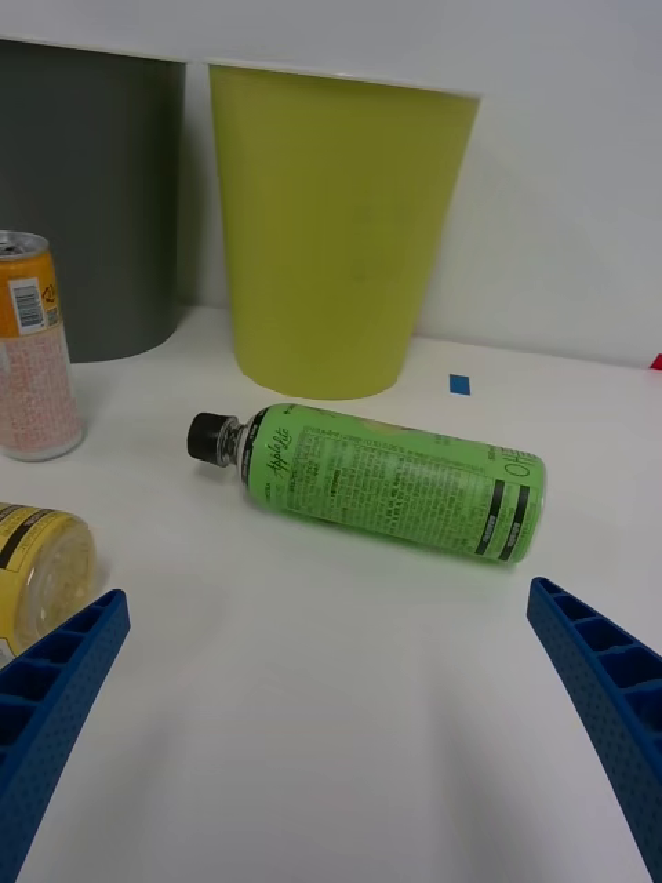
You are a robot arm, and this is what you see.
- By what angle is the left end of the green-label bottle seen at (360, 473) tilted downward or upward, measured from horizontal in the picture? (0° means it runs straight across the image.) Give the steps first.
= Ends: left (190, 428); right (538, 521)
Result: 15° upward
